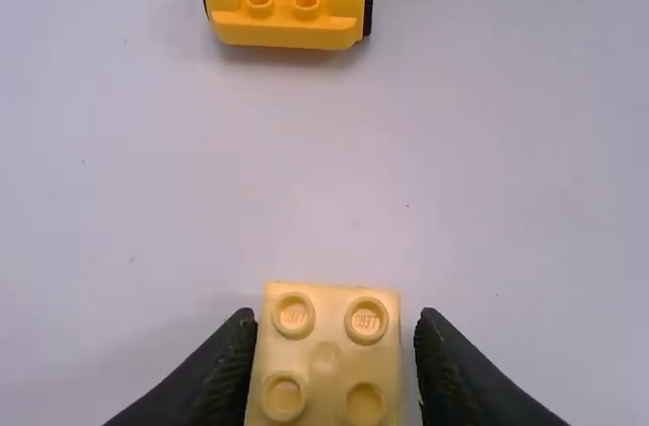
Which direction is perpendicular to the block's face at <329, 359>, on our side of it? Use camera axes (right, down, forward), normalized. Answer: [-0.05, -0.36, -0.93]
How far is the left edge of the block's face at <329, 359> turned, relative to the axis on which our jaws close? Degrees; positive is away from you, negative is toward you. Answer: 1
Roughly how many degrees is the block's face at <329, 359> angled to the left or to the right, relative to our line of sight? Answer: 2 degrees to the left
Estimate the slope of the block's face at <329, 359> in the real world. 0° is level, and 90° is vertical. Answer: 3 degrees
